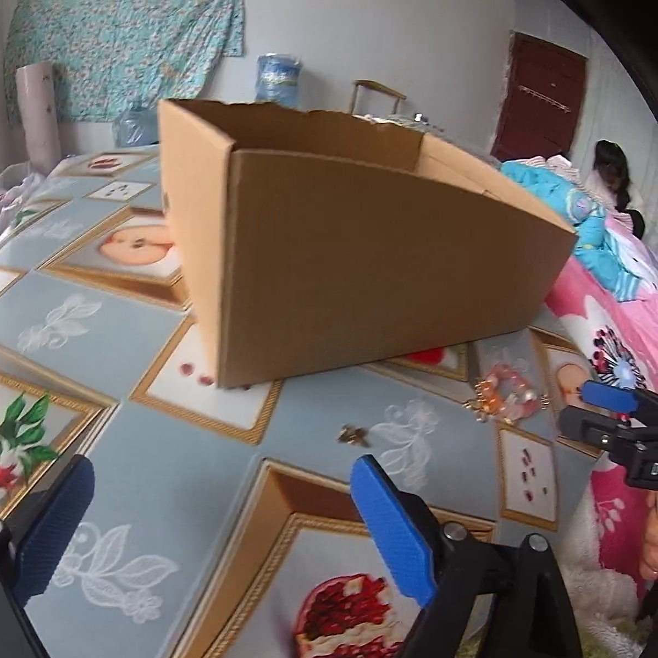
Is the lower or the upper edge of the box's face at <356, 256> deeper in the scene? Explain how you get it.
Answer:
Normal (right, down, forward): (0.41, 0.71, -0.57)
Result: lower
